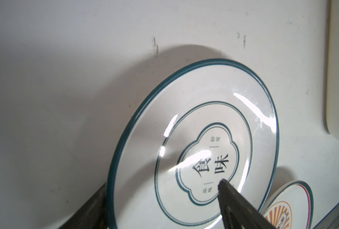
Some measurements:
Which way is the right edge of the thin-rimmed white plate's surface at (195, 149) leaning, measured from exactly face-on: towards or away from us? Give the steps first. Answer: Normal (right, down, forward): x=0.44, y=0.18, z=-0.88
Result: Away
